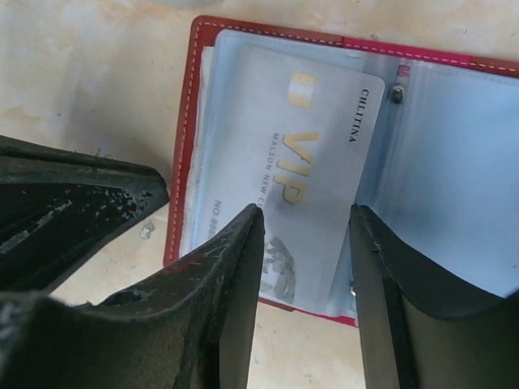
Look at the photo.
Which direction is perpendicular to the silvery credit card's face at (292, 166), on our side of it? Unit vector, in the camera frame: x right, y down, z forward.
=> x=-0.40, y=0.21, z=-0.89
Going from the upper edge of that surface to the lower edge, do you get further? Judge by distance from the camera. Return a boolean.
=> true
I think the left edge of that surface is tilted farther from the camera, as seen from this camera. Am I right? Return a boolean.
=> true
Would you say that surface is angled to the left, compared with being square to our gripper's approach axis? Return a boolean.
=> true
